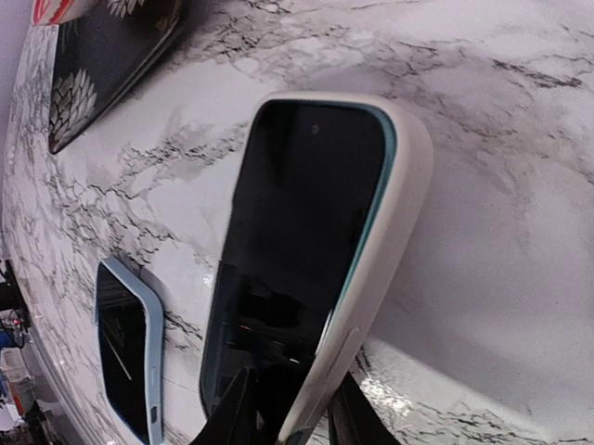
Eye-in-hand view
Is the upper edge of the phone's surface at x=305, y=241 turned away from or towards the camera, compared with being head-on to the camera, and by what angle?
1° away
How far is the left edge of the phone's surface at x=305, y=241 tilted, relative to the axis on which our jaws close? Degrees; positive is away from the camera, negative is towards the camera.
44
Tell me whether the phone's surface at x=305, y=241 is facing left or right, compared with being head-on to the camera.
left
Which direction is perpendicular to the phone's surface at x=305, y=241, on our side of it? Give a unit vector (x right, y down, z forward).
[-0.68, -0.06, -0.73]
